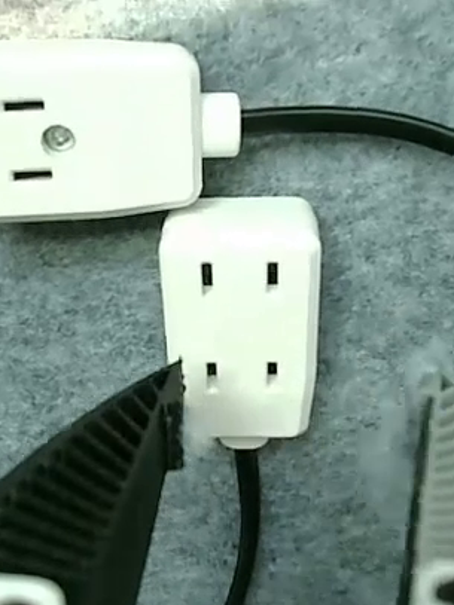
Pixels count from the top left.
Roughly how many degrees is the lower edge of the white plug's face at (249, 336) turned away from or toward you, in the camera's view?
away from me by 29°
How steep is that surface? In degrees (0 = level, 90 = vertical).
1°
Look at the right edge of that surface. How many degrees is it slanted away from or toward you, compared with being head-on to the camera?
away from me by 3°
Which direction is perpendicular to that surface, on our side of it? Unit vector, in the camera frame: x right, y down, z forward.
[0.01, 0.44, -0.90]
